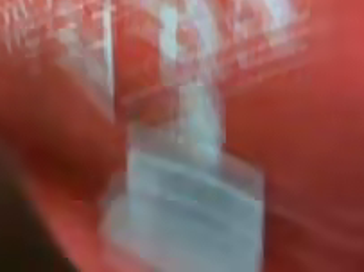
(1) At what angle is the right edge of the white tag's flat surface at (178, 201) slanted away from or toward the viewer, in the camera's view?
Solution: 0°
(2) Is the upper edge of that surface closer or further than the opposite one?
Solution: closer
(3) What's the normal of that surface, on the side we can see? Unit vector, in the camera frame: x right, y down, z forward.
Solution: [0.01, 0.13, -0.99]
